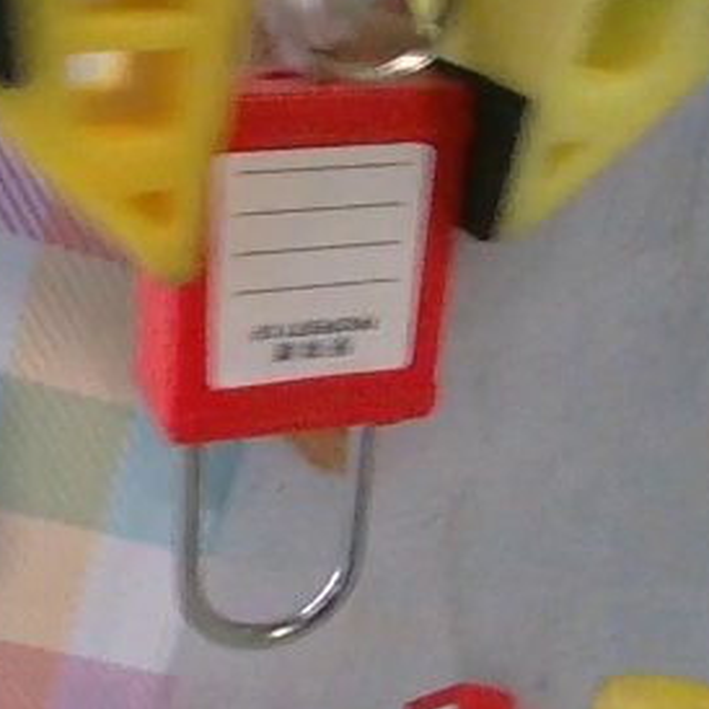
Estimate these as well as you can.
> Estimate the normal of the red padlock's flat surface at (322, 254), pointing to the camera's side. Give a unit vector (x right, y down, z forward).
[0.36, 0.45, -0.82]
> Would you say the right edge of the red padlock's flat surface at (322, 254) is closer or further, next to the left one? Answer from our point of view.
further
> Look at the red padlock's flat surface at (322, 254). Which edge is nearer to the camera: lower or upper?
the upper edge
